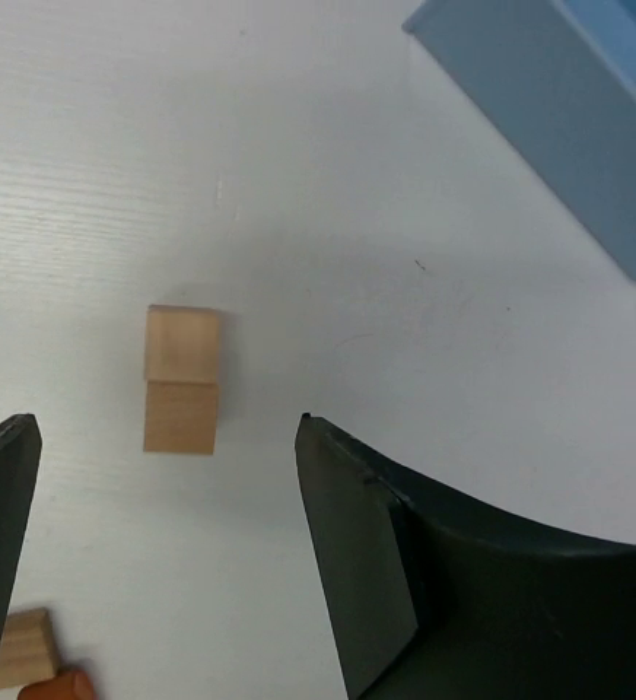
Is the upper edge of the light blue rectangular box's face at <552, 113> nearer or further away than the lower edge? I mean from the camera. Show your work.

Normal (right, down, forward): (-0.69, 0.72, -0.08)
Result: Nearer.

